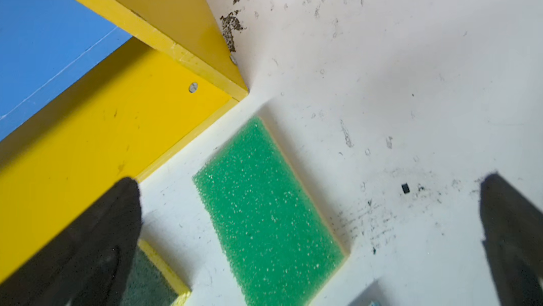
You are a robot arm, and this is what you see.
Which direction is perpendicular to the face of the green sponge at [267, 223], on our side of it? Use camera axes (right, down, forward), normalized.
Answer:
[-0.43, -0.14, -0.89]
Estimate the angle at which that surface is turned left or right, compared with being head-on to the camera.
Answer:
Left by 26 degrees.
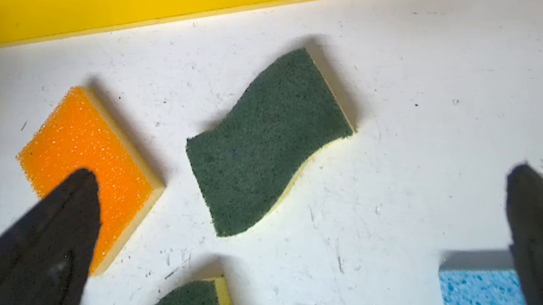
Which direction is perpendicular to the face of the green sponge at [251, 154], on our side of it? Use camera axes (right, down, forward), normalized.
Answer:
[-0.34, 0.01, -0.94]
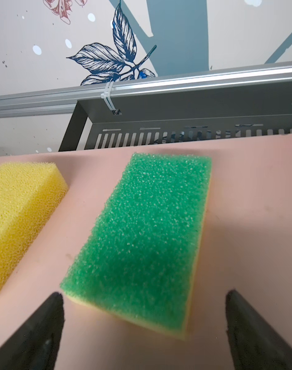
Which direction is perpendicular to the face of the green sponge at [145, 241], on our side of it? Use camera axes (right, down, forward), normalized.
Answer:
[-0.19, -0.71, -0.68]
